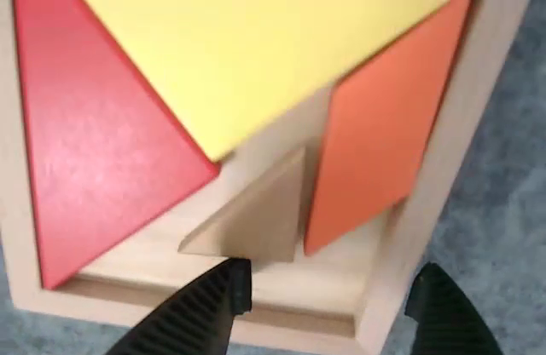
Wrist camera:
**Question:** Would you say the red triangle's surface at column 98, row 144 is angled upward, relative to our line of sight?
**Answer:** No.

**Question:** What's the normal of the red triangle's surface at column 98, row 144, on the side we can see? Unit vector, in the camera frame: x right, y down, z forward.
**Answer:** (-0.06, 0.37, -0.93)

